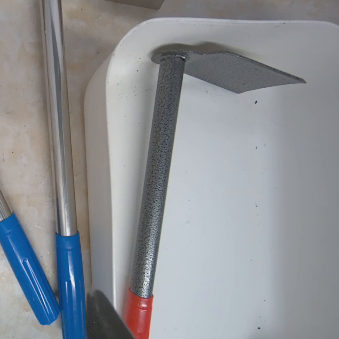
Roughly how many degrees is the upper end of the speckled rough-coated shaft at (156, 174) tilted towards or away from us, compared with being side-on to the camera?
7° towards

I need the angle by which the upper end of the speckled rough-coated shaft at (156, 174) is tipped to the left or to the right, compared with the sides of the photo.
8° right

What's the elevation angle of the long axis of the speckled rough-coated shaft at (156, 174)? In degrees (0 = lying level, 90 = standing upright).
4°

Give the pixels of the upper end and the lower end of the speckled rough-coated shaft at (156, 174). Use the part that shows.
(172, 53) and (140, 296)

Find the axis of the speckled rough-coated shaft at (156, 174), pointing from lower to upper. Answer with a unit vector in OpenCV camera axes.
(0.14, -0.99, -0.08)

